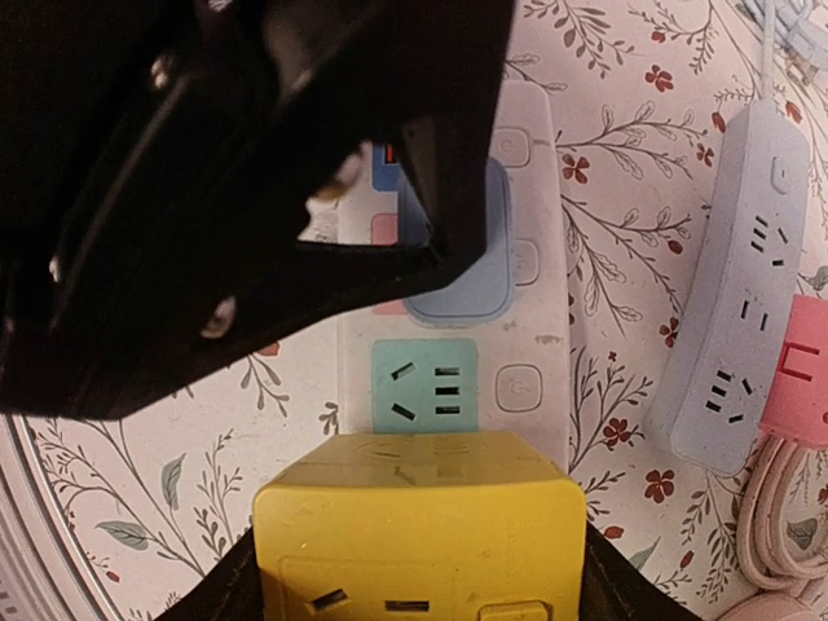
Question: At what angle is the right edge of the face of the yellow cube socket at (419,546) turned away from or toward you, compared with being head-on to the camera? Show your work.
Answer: Normal (right, down, forward): (-0.04, -0.10, -0.99)
Result: Toward by 1°.

